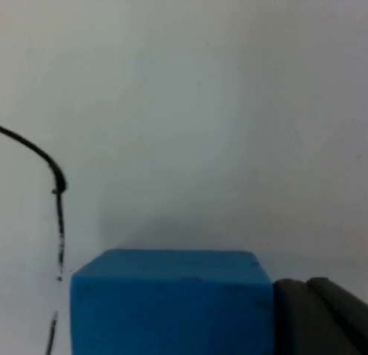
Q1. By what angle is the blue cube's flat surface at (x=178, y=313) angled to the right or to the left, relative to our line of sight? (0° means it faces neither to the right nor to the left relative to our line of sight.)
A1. 3 deg to the left

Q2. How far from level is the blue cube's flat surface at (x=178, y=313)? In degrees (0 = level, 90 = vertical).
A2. 5 deg

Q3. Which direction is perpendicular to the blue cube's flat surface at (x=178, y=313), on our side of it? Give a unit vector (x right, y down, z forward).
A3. x=-0.04, y=-0.11, z=-0.99

